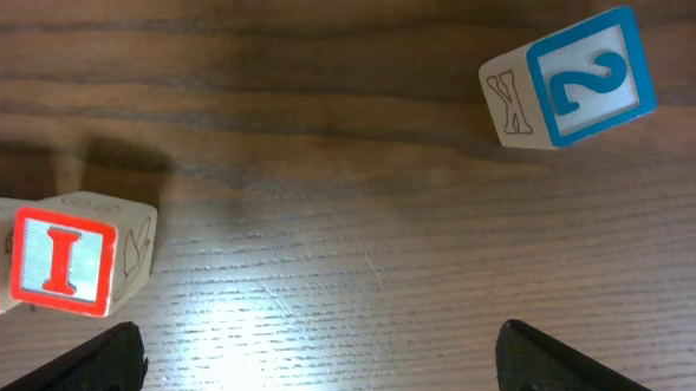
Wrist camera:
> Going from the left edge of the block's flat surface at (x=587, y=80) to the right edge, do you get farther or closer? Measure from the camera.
farther
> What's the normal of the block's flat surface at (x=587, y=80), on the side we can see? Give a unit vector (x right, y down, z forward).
(0.08, 0.14, -0.99)
